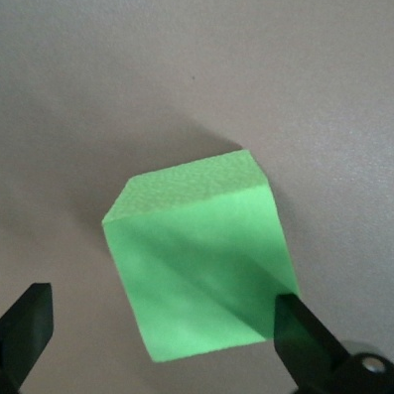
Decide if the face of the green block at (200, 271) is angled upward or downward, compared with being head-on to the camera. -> down
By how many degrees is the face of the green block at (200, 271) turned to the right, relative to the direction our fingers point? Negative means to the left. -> -2
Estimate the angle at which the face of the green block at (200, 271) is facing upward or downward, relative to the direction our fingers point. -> down by 6 degrees
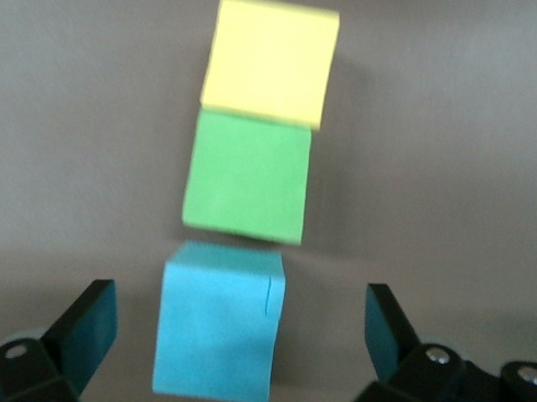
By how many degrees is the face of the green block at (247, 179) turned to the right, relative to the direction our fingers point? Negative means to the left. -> 2
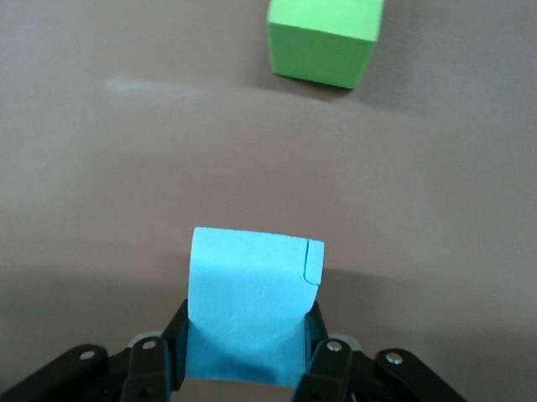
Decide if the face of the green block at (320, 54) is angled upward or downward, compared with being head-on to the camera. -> down
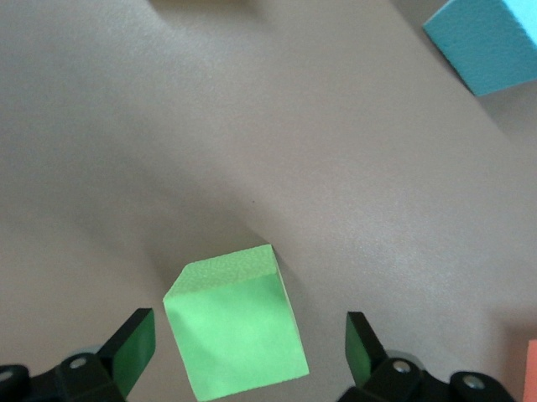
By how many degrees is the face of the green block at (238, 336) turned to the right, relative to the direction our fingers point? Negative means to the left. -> 3
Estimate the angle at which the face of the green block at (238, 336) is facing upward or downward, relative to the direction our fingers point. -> 0 degrees
